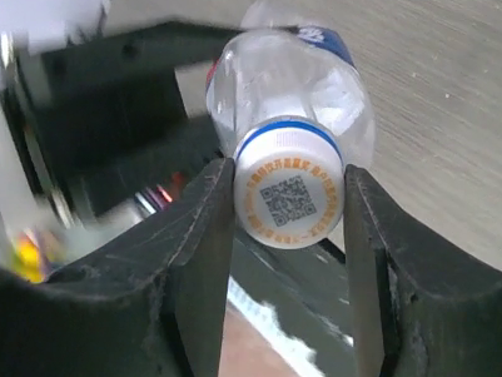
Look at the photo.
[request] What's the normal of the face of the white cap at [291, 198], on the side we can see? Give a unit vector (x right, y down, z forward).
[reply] x=0.01, y=0.41, z=-0.91
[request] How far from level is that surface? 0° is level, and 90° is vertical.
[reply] 47°.
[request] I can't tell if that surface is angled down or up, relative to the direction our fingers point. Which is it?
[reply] Up.
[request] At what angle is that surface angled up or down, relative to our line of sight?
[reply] Down by 25°.
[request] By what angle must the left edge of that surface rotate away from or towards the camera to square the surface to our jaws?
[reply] Turn it away from the camera by 5°.
